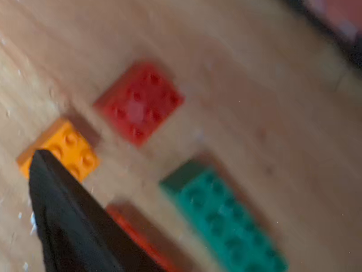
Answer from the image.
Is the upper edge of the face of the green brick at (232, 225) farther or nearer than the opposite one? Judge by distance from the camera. nearer
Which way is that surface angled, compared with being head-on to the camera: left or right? right
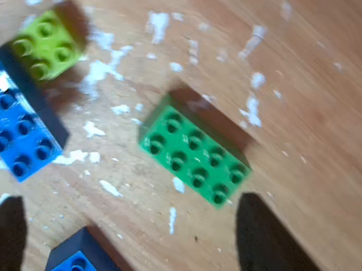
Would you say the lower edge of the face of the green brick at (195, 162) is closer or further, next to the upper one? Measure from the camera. further
